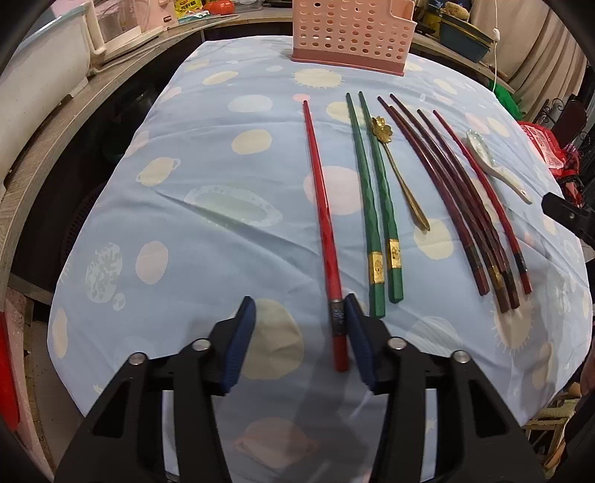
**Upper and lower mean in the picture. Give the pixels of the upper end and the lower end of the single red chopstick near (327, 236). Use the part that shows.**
(304, 100) and (342, 372)

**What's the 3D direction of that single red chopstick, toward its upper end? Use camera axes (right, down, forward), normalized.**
(-0.07, -0.90, 0.43)

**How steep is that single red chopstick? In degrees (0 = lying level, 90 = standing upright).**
0°

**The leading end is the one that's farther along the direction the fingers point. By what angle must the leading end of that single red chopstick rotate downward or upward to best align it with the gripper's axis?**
turn it downward by 49°

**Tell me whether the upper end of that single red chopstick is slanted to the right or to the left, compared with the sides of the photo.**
to the left

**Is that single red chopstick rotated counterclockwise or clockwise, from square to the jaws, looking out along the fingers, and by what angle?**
counterclockwise by 5°

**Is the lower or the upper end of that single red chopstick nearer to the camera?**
the lower end

